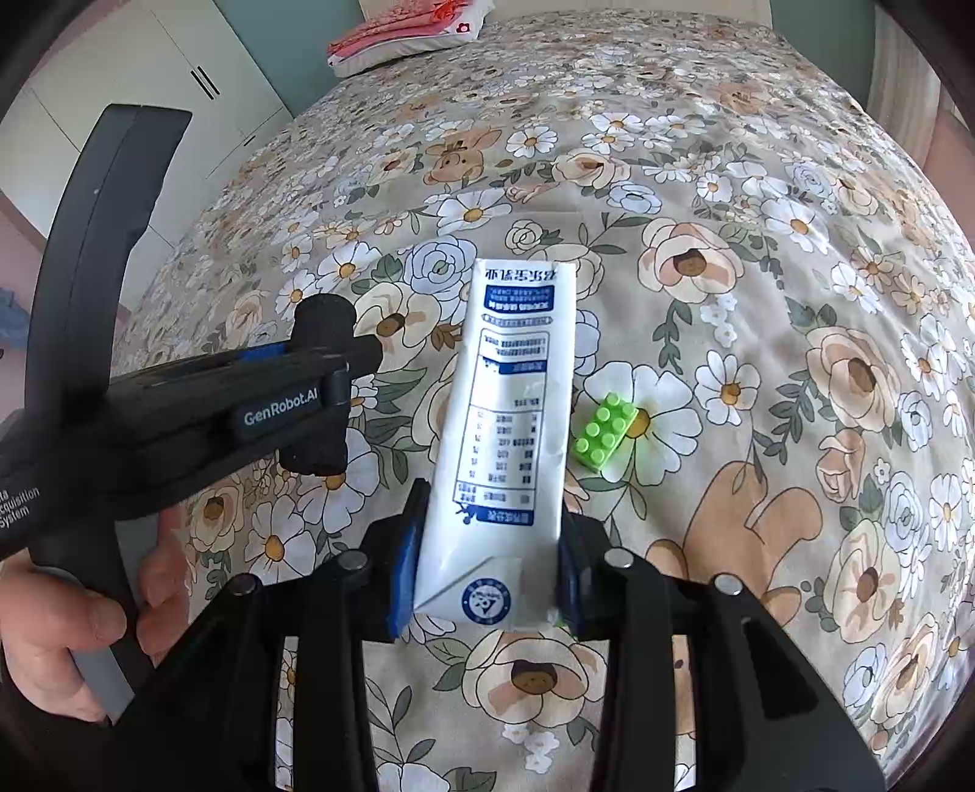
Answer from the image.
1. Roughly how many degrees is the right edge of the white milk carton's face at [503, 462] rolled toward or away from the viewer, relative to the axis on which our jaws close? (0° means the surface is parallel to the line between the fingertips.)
7° toward
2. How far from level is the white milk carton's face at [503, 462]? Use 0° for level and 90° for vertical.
10°
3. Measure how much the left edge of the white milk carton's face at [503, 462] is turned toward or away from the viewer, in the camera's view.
4° away
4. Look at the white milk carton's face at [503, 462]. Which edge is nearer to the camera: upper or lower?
lower
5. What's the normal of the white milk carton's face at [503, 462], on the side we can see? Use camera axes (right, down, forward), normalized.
[-0.11, -0.44, -0.89]
